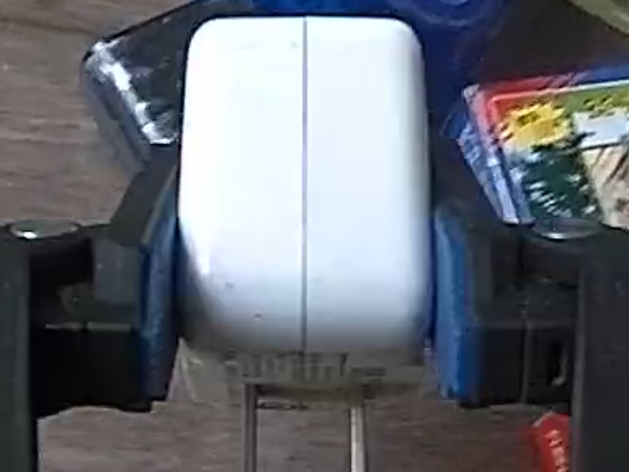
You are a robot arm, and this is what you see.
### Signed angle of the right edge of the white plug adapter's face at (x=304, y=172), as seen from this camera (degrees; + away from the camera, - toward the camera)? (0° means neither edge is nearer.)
-1

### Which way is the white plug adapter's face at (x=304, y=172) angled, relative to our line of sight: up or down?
Up.

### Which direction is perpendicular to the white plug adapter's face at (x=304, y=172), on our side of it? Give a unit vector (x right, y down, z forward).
x=-0.02, y=-0.31, z=-0.95

